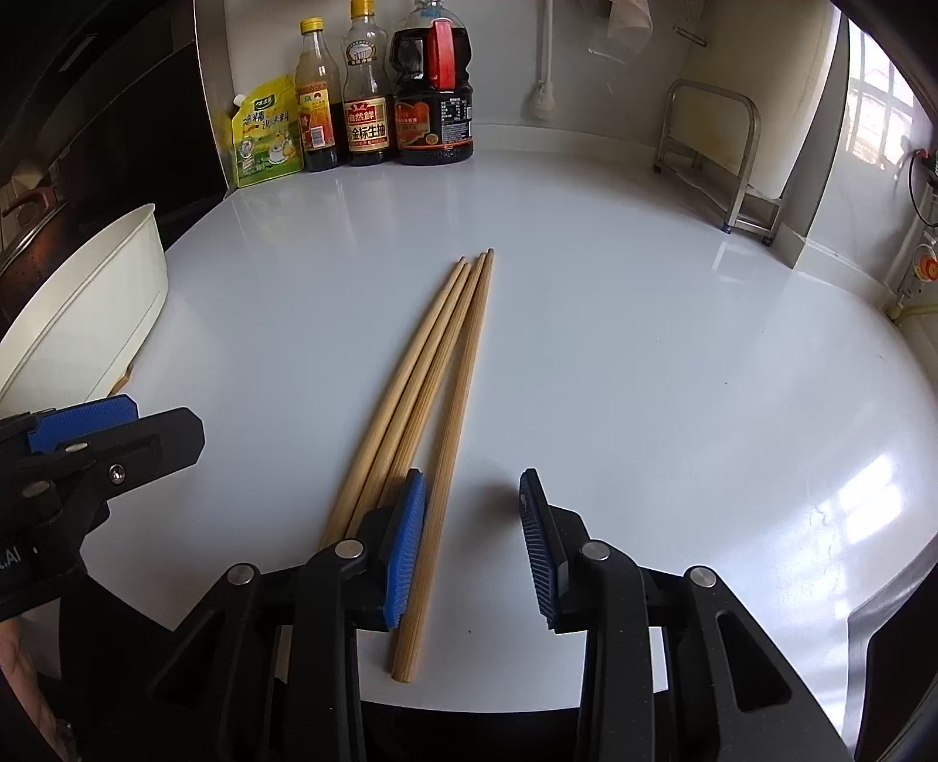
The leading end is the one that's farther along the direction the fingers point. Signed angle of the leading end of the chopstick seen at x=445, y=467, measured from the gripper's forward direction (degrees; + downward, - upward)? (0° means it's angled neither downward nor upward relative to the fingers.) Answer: -39
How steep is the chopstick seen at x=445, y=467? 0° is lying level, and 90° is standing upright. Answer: 1 degree
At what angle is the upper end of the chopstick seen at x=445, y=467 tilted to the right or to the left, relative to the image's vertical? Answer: To the right by 12 degrees
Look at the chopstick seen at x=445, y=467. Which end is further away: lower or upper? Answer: The upper end
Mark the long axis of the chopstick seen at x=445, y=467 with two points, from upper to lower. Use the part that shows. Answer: x=491, y=249 and x=402, y=682
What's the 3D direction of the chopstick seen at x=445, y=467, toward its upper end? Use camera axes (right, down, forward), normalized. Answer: x=0.15, y=-0.76, z=0.63
